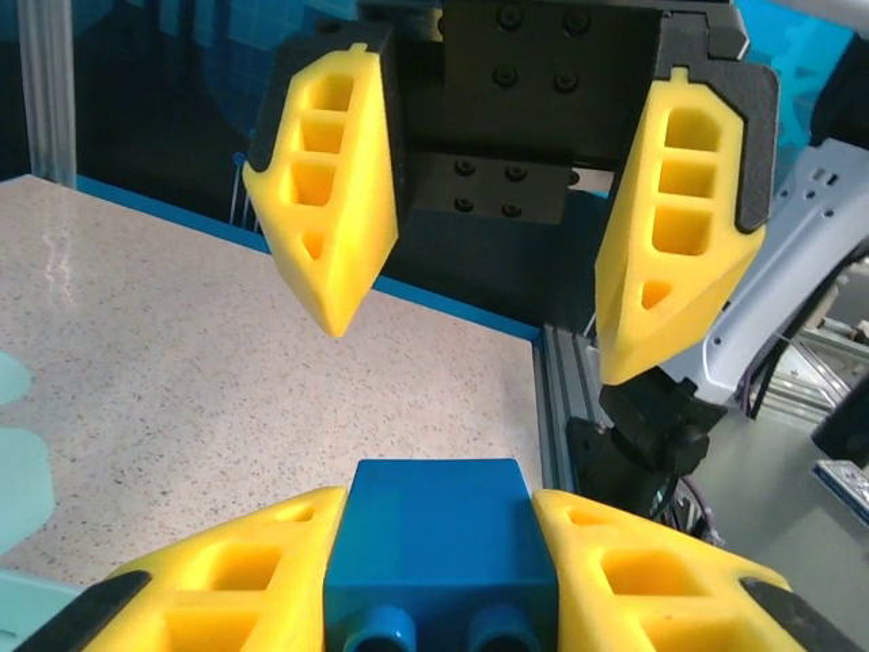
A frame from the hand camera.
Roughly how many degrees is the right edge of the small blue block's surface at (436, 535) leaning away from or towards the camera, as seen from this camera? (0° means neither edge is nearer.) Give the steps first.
Normal (right, down, forward): [0.02, -0.97, -0.23]
Result: away by 2 degrees
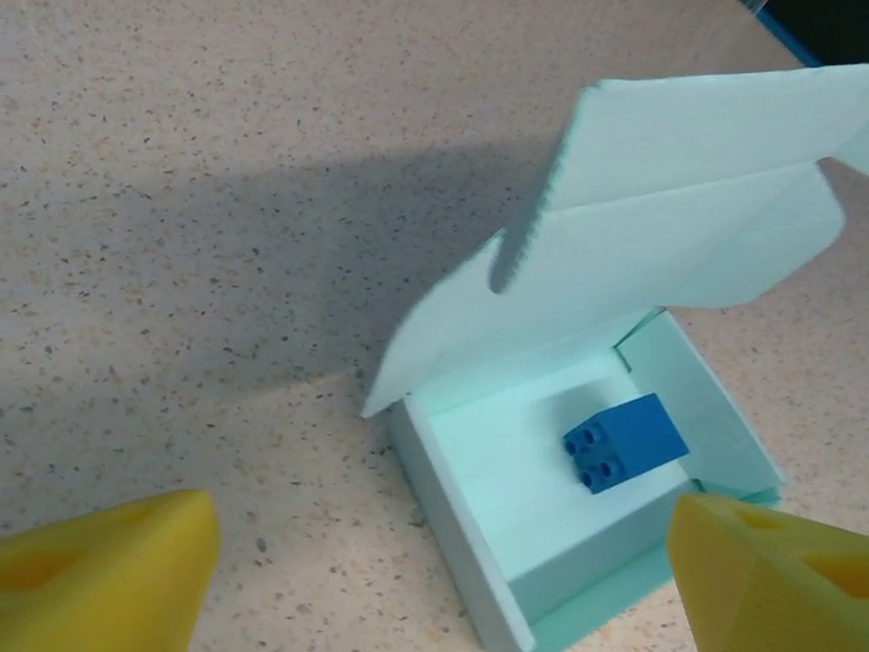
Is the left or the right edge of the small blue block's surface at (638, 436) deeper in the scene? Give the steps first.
Normal (right, down, forward): [0.30, -0.45, -0.84]
Result: right
